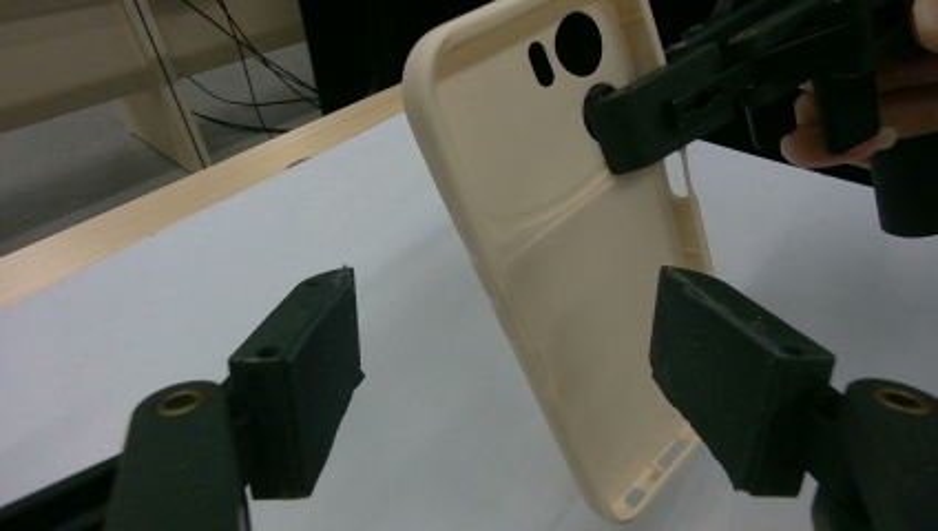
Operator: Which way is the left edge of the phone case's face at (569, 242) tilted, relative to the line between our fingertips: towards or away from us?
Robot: Towards
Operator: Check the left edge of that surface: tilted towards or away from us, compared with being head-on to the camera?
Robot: Towards
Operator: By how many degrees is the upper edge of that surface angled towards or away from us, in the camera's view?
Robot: 7° towards
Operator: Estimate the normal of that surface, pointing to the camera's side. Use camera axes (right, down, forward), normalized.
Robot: [0.52, 0.12, -0.84]
